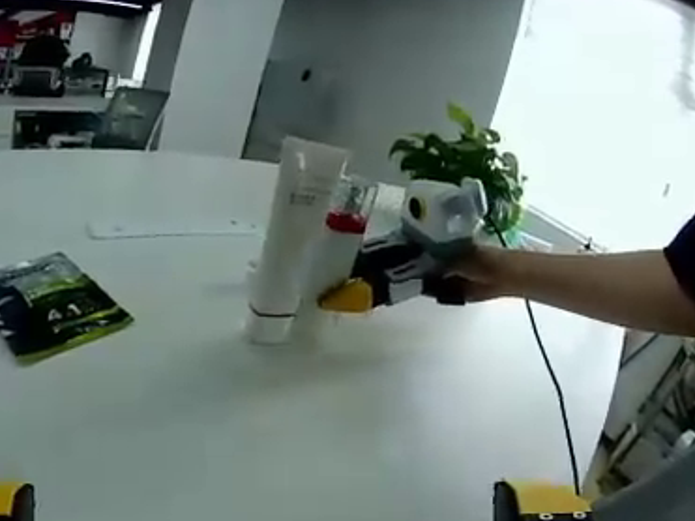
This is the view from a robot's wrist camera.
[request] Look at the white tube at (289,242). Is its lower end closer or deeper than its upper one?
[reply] Deeper
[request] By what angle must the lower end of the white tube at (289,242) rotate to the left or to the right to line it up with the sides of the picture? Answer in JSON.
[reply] {"turn": "right", "degrees": 16}
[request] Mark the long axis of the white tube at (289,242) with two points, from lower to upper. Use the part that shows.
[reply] (261,343) and (318,141)
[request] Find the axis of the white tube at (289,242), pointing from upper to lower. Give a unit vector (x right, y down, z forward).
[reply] x=-0.31, y=0.90, z=0.30
